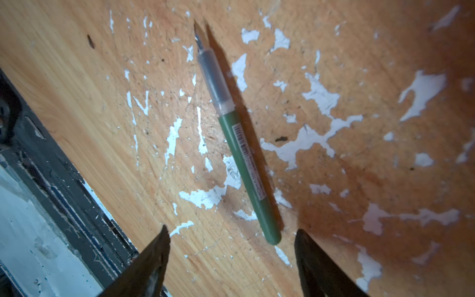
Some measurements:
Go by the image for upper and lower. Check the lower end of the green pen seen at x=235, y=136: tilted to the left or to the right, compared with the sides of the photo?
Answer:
right
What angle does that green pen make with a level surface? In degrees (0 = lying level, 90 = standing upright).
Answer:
1 degree
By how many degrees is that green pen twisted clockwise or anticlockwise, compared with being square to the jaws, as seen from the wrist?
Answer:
23 degrees anticlockwise
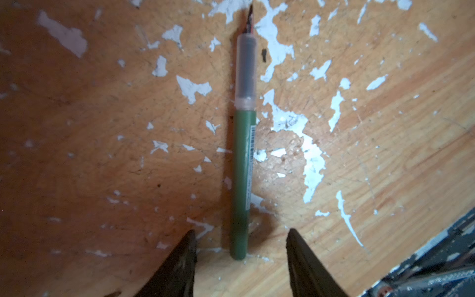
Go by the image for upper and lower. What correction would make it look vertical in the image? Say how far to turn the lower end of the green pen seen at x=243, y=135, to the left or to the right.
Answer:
turn it 2 degrees right
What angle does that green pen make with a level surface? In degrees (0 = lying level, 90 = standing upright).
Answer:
1 degree
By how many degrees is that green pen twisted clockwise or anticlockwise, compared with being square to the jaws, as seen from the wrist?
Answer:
2 degrees clockwise
